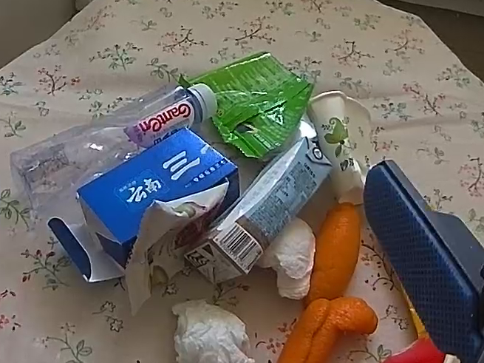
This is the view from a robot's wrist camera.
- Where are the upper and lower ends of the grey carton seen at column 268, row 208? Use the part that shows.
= column 326, row 133 and column 206, row 280
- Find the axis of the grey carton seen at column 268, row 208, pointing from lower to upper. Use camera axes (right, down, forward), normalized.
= [0.55, -0.62, 0.56]
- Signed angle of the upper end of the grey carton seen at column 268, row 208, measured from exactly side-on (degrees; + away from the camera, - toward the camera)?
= 35
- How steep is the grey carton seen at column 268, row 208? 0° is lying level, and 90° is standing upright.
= 0°
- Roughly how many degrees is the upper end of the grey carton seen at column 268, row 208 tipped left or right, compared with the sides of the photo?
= 39° right
